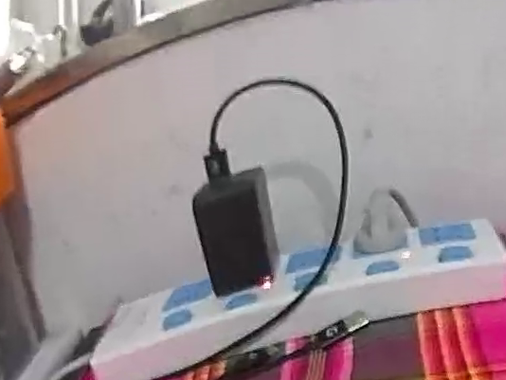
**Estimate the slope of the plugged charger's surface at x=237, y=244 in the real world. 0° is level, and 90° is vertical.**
88°

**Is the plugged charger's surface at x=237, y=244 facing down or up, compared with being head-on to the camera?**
Down

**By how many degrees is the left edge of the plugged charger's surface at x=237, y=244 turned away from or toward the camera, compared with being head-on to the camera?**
Away by 4°

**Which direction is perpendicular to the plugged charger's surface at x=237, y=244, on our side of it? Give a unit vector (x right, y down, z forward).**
[-0.06, 0.28, -0.96]

